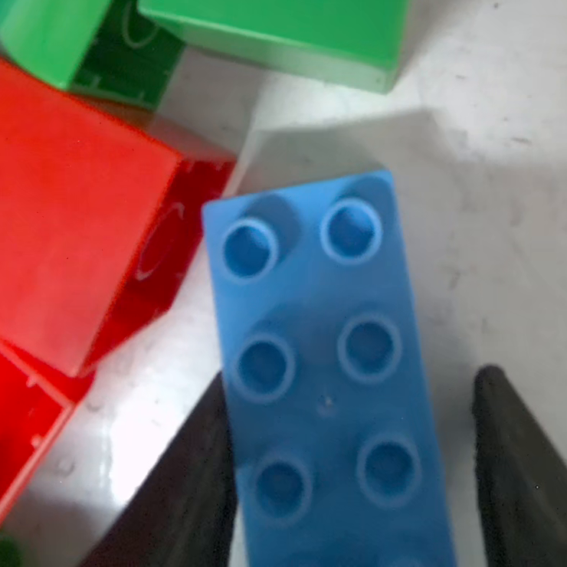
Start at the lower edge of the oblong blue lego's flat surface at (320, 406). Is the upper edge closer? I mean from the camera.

Yes

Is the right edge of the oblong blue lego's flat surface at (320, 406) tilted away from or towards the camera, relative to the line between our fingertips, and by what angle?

Towards the camera by 3°

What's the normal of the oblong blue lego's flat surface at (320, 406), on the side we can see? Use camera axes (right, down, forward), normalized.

(-0.18, 0.20, -0.96)

